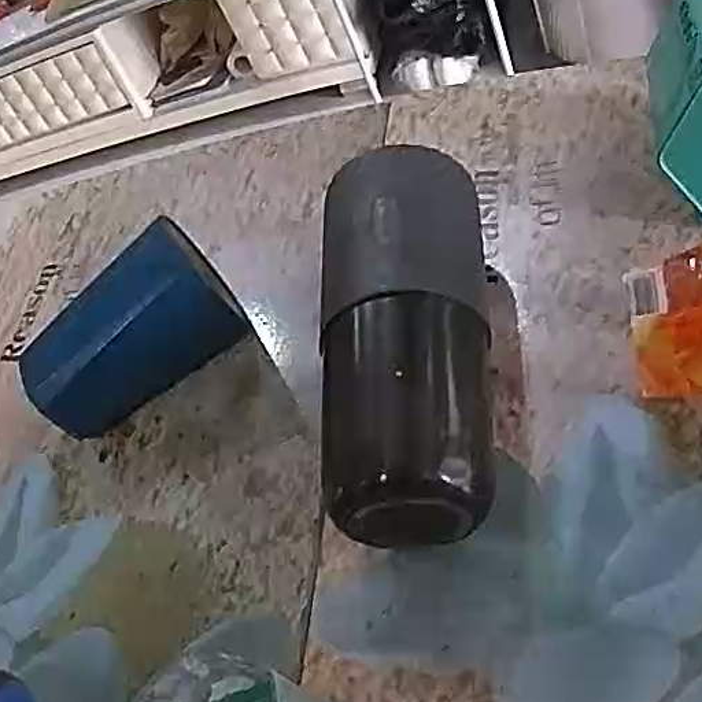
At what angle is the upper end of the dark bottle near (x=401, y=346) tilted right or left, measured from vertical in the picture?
left by 4°
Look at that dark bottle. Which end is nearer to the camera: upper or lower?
lower
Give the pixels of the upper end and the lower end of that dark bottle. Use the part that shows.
(x=388, y=147) and (x=414, y=546)
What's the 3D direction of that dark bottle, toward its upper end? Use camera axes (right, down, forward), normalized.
[-0.03, -0.86, 0.51]
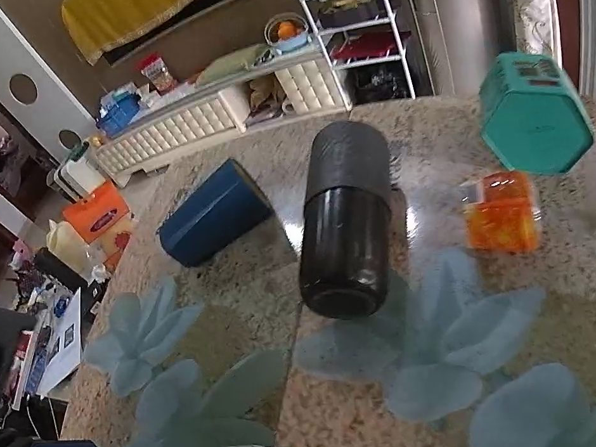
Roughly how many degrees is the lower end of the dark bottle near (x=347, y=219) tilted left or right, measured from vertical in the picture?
left by 2°
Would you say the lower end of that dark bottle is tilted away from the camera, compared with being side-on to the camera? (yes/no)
no
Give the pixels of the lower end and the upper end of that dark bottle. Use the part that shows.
(x=344, y=317) and (x=351, y=121)
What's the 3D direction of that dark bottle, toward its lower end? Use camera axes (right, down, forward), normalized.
[-0.08, 0.83, -0.55]
